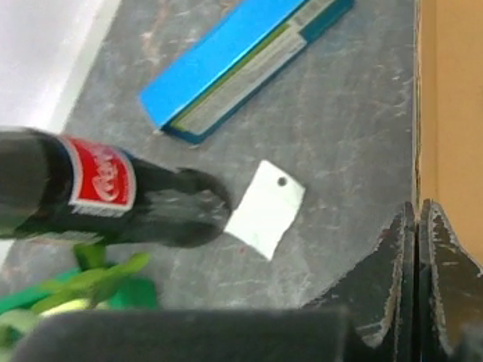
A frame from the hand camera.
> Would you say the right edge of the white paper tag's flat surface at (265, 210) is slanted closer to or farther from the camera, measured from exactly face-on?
Closer
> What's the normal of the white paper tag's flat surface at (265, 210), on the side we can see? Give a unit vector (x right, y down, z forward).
[-0.52, -0.08, -0.85]
